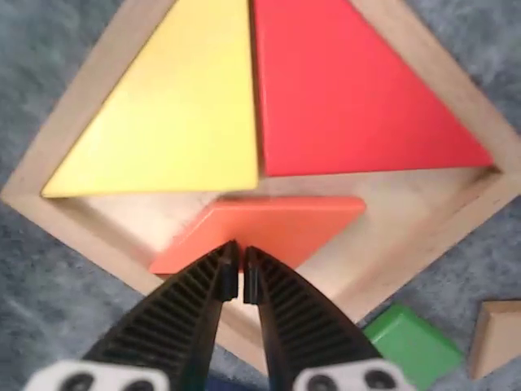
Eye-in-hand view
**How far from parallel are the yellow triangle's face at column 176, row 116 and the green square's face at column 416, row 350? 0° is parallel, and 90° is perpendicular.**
2°

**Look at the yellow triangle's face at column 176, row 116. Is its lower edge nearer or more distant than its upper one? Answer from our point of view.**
More distant

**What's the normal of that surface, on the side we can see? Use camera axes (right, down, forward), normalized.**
[-0.03, 0.34, -0.94]

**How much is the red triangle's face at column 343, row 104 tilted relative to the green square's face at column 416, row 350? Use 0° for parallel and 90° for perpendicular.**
2°

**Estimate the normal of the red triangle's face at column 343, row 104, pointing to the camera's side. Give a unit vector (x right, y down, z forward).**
[0.00, 0.35, -0.93]

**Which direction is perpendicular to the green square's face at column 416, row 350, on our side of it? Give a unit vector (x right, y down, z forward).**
[-0.03, 0.37, -0.93]

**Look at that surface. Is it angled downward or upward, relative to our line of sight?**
Down

